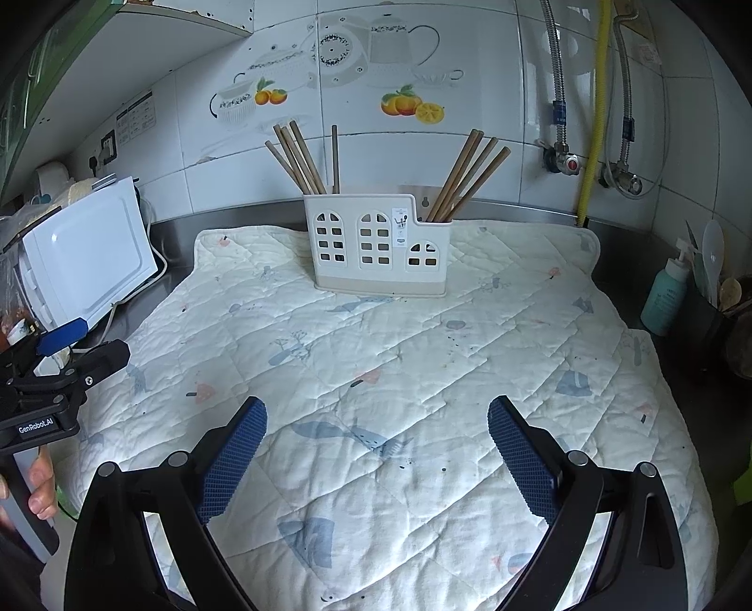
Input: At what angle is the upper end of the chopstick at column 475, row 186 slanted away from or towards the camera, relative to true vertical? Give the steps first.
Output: Ends: upper column 509, row 148; lower column 442, row 225
Axis, lower to upper (right, down, forward): (0.42, -0.49, -0.76)
Up: (-0.04, -0.84, -0.55)
Result: 14° towards the camera
